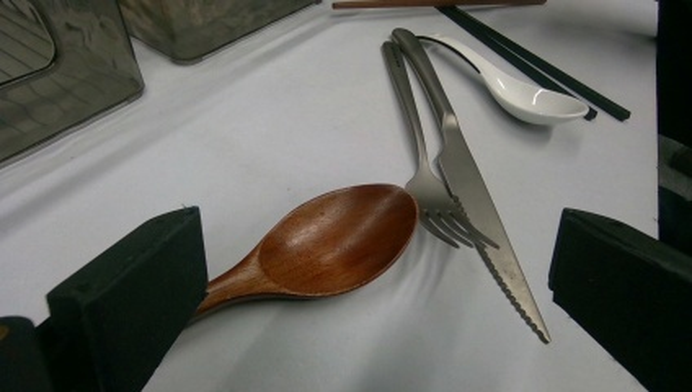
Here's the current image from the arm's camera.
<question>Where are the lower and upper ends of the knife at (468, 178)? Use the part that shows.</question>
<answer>(534, 345) and (405, 23)</answer>
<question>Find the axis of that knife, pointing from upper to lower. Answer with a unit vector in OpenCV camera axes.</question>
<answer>(0.10, 0.80, -0.60)</answer>
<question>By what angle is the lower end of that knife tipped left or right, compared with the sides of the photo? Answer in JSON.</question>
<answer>{"direction": "right", "degrees": 22}</answer>
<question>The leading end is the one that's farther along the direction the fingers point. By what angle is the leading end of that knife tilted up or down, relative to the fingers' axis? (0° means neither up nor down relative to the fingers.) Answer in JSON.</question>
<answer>{"direction": "up", "degrees": 36}</answer>
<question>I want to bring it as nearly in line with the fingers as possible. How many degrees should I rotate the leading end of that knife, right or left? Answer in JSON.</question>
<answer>{"turn": "right", "degrees": 7}</answer>
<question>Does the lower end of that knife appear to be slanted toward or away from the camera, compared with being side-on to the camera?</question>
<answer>toward</answer>
